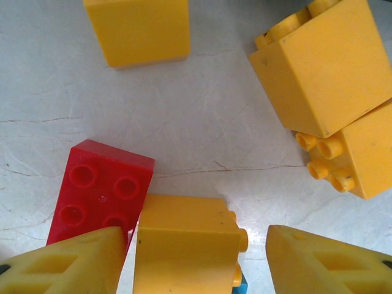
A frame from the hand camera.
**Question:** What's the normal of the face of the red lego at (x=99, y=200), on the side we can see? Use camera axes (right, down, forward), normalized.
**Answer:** [0.17, 0.19, -0.97]

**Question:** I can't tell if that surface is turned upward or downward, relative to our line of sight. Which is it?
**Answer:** Down

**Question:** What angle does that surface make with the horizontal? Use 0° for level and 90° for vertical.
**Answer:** 3°

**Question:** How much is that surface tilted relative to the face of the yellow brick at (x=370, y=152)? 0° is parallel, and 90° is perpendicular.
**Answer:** 3°

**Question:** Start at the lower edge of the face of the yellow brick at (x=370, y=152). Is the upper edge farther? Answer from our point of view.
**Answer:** No

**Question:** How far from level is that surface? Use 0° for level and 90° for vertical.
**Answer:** 1°

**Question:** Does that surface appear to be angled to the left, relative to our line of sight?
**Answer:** No

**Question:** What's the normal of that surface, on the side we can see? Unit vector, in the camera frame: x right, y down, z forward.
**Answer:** [0.11, 0.20, -0.97]

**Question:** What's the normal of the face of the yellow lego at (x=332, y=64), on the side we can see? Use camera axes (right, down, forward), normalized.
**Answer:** [0.11, 0.20, -0.97]

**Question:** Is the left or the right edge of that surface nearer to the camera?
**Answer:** Left

